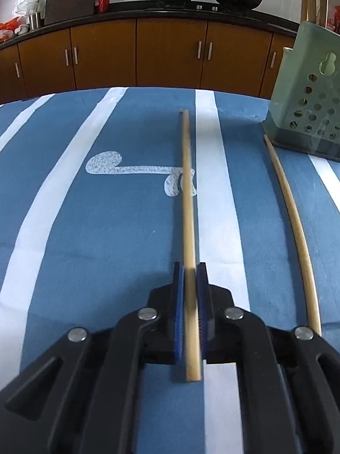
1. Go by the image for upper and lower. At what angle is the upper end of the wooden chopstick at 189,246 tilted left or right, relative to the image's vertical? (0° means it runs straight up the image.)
left by 2 degrees
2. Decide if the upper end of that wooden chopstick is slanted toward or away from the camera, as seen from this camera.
away
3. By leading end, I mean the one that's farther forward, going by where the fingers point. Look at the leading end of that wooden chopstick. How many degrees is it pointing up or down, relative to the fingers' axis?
up by 36 degrees
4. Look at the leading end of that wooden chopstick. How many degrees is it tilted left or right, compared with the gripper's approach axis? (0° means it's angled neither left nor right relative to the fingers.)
left by 2 degrees
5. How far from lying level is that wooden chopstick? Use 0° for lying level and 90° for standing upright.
1 degree
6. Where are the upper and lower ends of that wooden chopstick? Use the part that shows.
185,110 and 193,381
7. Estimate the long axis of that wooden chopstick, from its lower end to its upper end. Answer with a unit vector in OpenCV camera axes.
[0.02, -0.81, 0.59]
